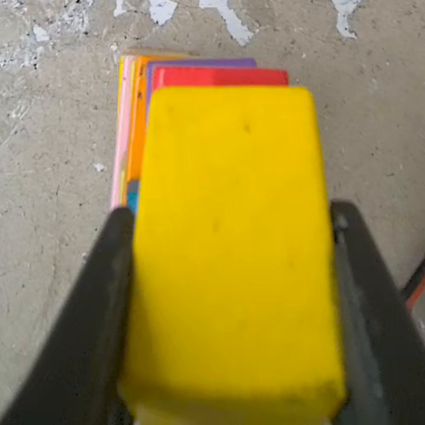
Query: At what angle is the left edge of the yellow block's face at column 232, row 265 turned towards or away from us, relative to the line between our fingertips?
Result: towards by 1°
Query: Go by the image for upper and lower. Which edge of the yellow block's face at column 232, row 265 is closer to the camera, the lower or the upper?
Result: lower
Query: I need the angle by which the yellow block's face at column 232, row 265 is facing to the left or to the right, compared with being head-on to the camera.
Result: right by 2°
